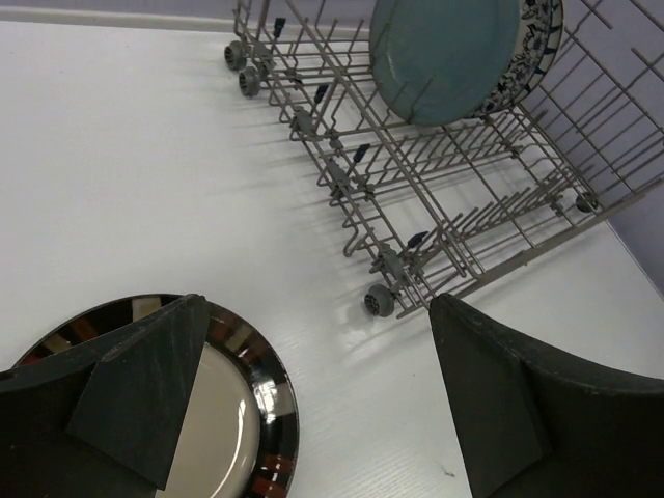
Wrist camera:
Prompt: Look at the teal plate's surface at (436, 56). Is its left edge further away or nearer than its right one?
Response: Further away.

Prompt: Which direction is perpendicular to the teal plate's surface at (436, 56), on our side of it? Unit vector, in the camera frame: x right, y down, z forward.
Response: [-0.74, 0.19, -0.64]

